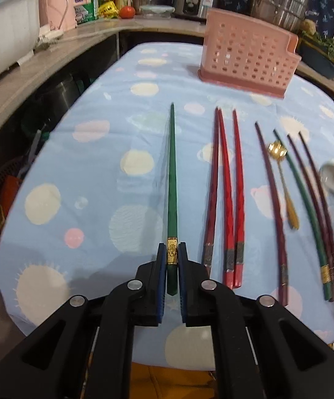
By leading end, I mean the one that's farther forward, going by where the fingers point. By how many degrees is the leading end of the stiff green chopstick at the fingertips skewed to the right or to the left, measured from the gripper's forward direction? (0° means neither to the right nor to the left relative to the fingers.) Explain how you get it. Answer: Ends: upper column 171, row 103; lower column 173, row 295
Axis, lower to upper (right, down, forward): x=0.01, y=-0.79, z=0.62
Fingers: x=0.02, y=-0.27, z=0.96
Result: 0 deg.
